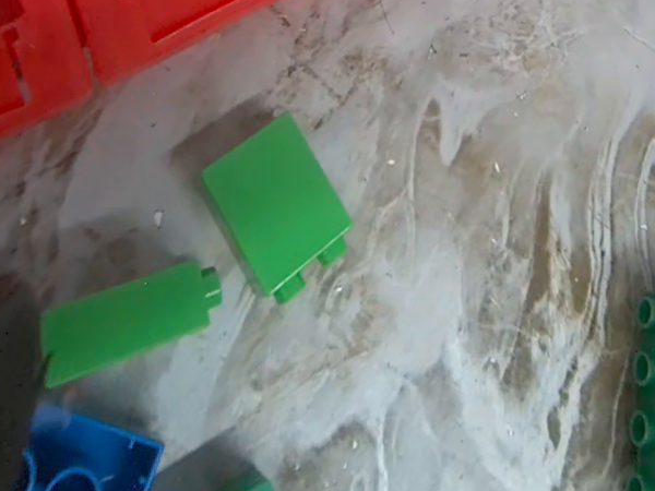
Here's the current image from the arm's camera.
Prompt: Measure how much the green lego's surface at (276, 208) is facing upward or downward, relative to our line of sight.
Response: upward by 5°

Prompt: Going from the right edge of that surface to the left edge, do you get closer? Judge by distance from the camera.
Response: yes

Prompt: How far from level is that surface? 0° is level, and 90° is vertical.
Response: 0°

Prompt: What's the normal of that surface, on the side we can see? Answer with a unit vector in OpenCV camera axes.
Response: x=0.27, y=-0.06, z=-0.96

